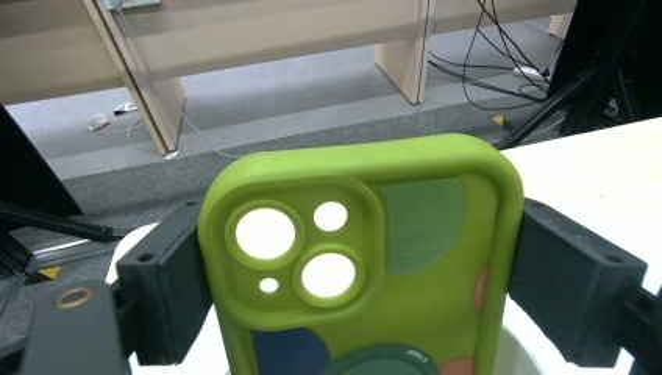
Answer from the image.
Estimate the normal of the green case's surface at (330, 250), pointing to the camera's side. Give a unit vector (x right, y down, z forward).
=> (0.08, 0.34, -0.94)
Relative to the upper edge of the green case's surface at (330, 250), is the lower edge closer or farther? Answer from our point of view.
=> farther
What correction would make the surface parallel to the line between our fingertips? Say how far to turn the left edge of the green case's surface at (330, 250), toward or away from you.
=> turn it 4° away from me
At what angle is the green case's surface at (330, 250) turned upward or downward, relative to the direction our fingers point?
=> 2° downward
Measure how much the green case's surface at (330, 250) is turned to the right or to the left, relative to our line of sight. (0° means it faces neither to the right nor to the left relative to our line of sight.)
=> 5° to the right
